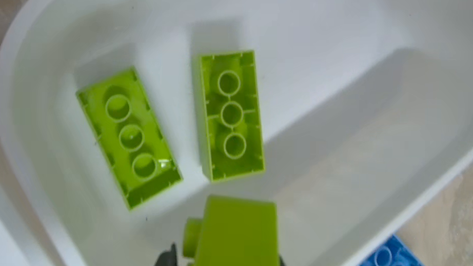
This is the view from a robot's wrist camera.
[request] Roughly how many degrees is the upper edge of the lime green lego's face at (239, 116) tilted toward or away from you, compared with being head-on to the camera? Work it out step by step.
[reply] Normal (right, down, forward): x=0.27, y=0.14, z=-0.95
Result: 6 degrees toward.
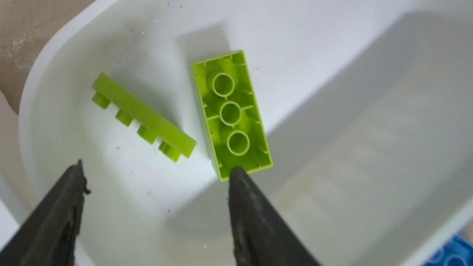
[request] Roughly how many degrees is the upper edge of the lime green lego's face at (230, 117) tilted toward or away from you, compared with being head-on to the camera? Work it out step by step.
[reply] Normal (right, down, forward): x=0.23, y=0.24, z=-0.94
Result: 11 degrees toward.
